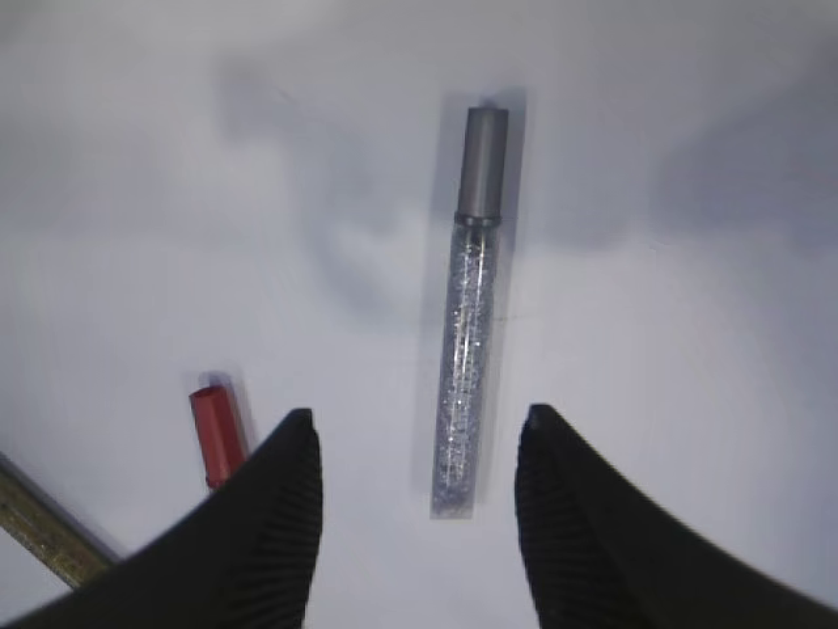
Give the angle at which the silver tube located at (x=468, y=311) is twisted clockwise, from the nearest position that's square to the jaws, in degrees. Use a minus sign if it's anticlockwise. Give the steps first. Ends: upper (x=485, y=107); lower (x=451, y=519)
Axis, lower to upper (right, down, forward): x=0.05, y=-0.93, z=-0.38
Fingers: x=-0.02, y=-0.45, z=0.89
Result: 3
